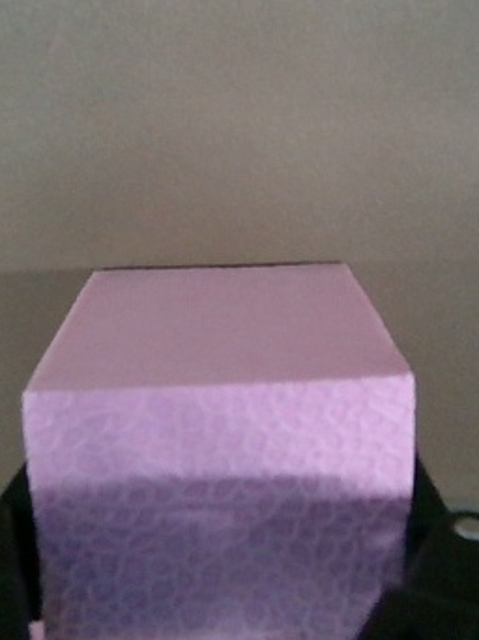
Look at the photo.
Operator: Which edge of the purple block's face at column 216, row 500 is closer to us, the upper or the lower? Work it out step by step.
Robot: Normal (right, down, forward): [0.05, 0.31, -0.95]
Result: upper
